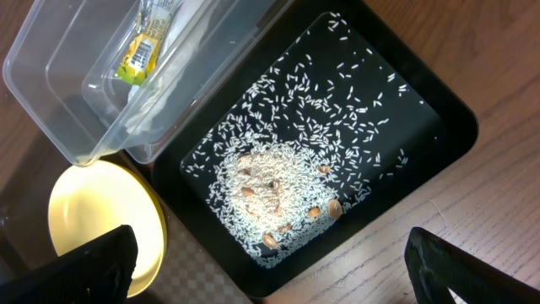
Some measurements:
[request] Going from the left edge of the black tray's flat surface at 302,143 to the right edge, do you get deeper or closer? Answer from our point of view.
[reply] Closer.
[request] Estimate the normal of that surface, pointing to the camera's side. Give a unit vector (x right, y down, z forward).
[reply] [-0.27, 0.13, -0.96]
